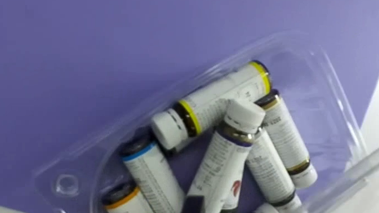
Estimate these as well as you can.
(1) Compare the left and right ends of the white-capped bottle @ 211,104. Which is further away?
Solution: right
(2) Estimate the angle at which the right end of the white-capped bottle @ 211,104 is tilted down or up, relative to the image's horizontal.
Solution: 33 degrees up
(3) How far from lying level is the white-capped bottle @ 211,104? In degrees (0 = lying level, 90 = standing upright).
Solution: 2 degrees
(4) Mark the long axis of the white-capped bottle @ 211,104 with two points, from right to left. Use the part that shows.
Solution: 266,68 and 157,139
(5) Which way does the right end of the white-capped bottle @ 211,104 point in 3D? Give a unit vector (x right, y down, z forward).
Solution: [0.81, -0.52, 0.26]
